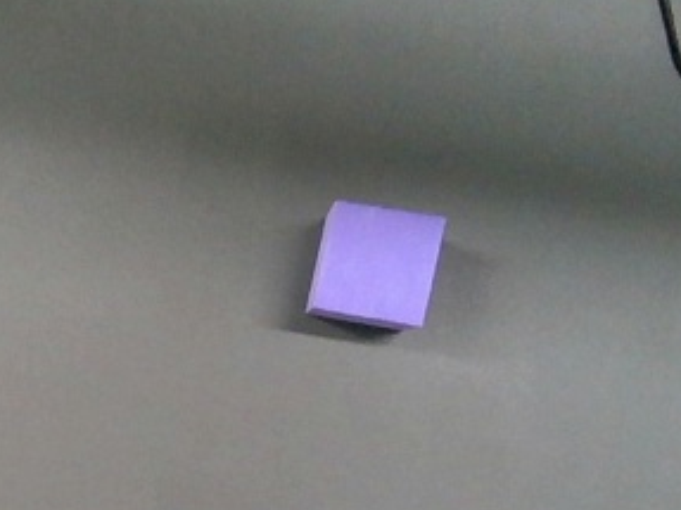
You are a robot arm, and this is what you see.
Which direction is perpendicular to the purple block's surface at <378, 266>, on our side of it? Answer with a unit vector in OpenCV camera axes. [0.08, -0.16, -0.98]
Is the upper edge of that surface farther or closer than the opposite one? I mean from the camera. farther
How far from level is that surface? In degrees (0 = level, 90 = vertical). 2 degrees
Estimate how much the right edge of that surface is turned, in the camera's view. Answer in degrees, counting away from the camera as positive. 7
